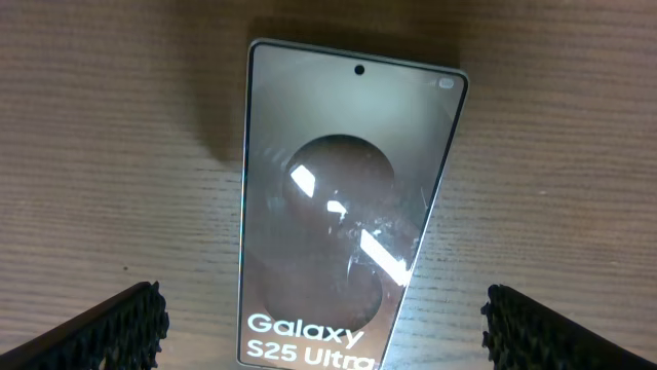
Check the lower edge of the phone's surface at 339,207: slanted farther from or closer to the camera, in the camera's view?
farther from the camera
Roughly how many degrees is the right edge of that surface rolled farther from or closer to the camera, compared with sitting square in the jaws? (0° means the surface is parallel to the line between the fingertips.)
1 deg closer to the camera
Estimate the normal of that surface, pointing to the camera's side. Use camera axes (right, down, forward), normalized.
x=-0.03, y=0.40, z=-0.92
